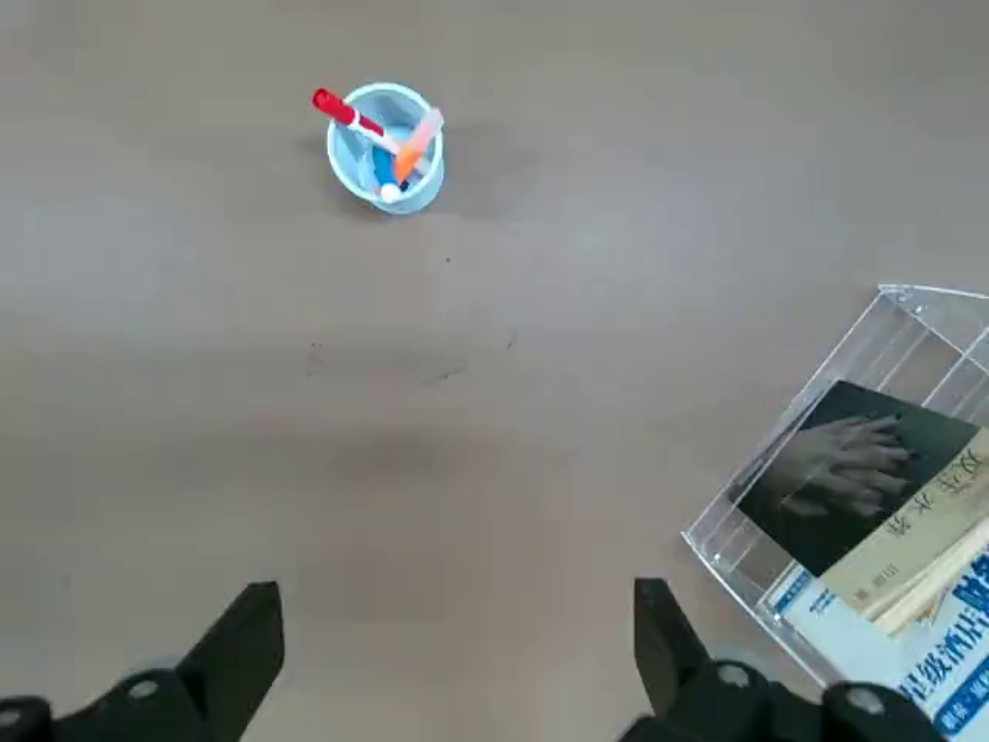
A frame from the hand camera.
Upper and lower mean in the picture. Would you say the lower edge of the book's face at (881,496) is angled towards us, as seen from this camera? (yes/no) yes
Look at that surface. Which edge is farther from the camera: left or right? left
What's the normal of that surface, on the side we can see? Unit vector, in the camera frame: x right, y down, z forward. (-0.73, -0.65, -0.21)
